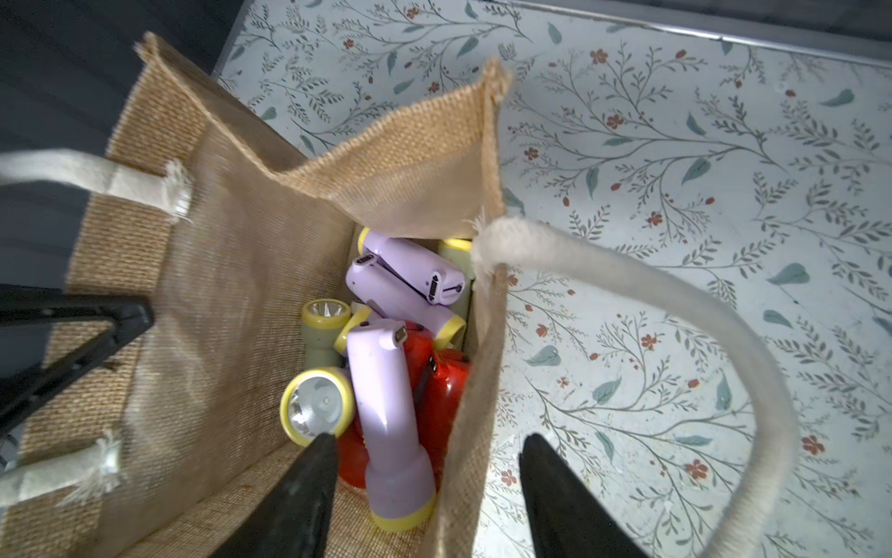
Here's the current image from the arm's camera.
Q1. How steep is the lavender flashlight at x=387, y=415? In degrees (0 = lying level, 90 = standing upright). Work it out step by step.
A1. Ends: upper x=371, y=320; lower x=405, y=530
Axis, lower to upper (right, down, forward): x=-0.17, y=-0.99, z=-0.04
Up: x=-0.17, y=-0.15, z=-0.98
Result: 12°

